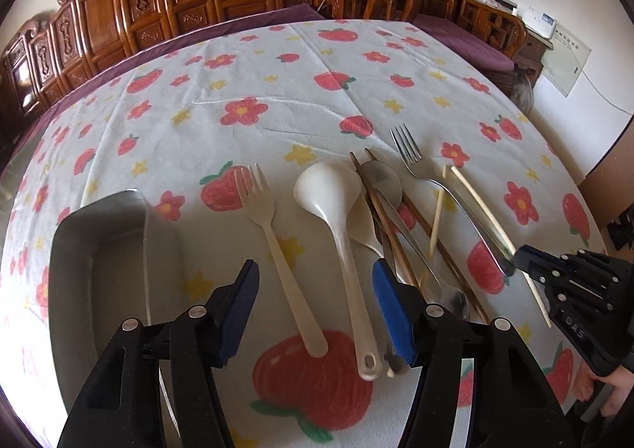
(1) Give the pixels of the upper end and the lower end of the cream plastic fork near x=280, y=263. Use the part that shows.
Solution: x=245, y=165 and x=321, y=357
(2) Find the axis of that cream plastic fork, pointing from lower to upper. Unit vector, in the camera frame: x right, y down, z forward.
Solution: x=-0.40, y=-0.82, z=0.40
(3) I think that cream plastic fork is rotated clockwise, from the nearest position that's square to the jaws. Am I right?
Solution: No.
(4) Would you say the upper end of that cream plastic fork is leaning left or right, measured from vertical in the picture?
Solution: Left.
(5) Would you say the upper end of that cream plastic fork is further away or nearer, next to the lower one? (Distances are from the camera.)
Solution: Further away.
